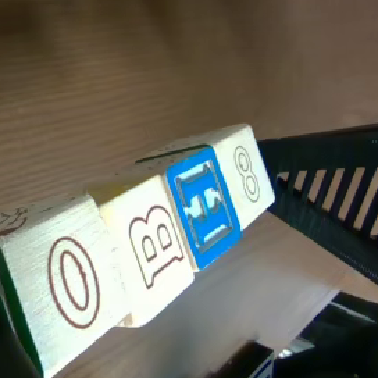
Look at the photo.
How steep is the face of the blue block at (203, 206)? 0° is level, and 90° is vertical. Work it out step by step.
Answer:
Normal (right, down, forward): (0.83, -0.14, -0.53)
Up: (0.88, 0.19, -0.44)
Result: 20 degrees
